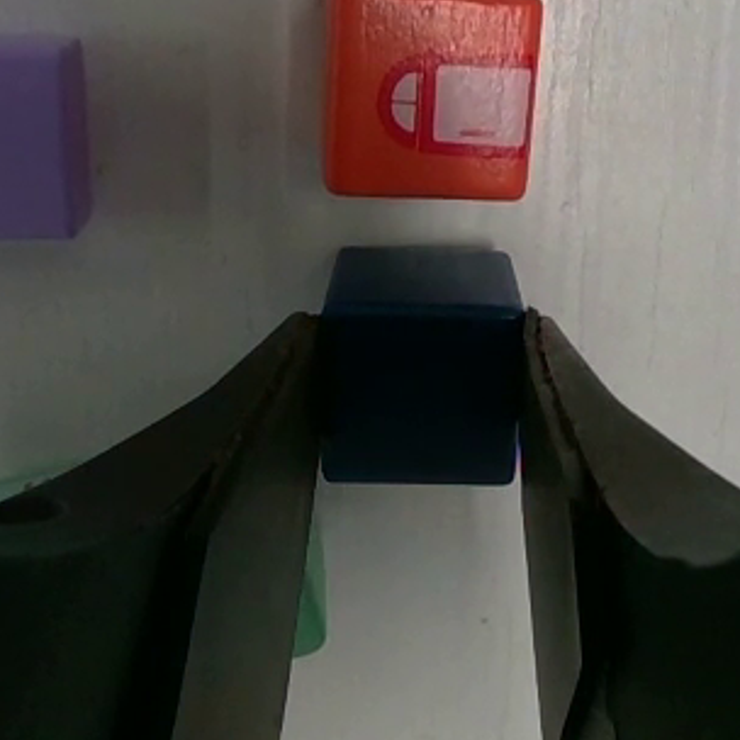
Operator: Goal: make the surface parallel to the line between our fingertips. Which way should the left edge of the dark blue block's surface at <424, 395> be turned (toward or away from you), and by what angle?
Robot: turn it 4 deg away from me
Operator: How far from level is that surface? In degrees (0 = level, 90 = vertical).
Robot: 5 deg
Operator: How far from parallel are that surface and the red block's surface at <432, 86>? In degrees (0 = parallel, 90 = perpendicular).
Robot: 5 deg
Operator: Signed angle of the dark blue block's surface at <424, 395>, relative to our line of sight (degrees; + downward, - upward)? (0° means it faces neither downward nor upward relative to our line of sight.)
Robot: 27
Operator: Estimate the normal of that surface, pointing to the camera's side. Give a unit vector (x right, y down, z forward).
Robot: x=-0.02, y=0.43, z=-0.90
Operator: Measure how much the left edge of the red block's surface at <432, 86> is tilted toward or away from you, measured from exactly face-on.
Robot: 7 deg toward
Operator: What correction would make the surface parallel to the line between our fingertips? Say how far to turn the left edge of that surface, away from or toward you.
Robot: turn it 9 deg away from me
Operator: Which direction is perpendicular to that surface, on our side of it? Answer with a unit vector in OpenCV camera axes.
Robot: x=0.06, y=0.39, z=-0.92
